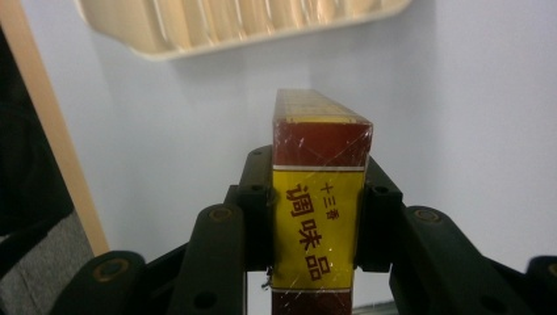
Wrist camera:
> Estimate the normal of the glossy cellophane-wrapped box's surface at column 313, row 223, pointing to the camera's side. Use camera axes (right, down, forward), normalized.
[0.00, 0.19, -0.98]
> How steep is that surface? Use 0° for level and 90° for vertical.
4 degrees
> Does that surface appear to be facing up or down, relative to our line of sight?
Down
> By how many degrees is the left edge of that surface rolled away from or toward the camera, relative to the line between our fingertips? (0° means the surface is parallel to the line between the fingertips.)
0 degrees
